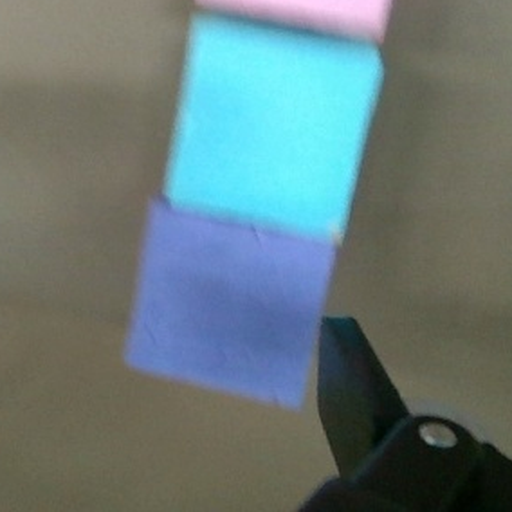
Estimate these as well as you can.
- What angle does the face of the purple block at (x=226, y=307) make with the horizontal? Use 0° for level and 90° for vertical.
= 1°
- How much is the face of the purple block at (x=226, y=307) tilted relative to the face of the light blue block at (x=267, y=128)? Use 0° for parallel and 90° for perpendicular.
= 2°
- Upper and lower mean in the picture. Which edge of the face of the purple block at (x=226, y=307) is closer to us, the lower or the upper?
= Upper
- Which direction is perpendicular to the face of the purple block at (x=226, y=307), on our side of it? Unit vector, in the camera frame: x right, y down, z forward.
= [-0.07, 0.39, -0.92]
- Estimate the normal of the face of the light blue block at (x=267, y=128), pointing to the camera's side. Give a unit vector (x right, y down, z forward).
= [-0.05, 0.42, -0.91]
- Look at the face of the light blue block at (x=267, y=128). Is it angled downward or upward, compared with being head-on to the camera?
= Down
